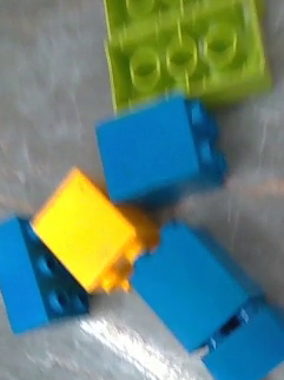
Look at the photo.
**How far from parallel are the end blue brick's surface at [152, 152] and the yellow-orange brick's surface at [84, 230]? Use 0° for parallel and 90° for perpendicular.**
0°.

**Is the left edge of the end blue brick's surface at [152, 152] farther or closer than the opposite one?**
Farther.

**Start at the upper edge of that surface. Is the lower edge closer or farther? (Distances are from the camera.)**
Closer.

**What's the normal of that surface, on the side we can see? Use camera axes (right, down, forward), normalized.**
(-0.43, -0.17, -0.89)

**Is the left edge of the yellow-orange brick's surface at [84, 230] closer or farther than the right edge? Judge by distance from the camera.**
Farther.

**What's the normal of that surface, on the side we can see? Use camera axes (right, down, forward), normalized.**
(-0.43, -0.17, -0.88)

